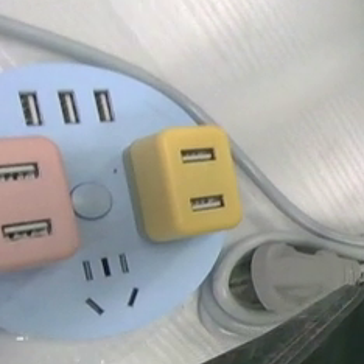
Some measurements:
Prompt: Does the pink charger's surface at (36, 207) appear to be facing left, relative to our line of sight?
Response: No

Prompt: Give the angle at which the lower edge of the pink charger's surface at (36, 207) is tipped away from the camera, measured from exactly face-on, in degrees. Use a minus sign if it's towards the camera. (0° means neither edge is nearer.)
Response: -4

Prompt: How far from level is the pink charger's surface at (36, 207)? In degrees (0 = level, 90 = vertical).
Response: 1 deg

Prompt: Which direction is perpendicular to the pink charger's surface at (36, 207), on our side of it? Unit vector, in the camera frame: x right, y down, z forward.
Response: [0.31, -0.10, -0.95]

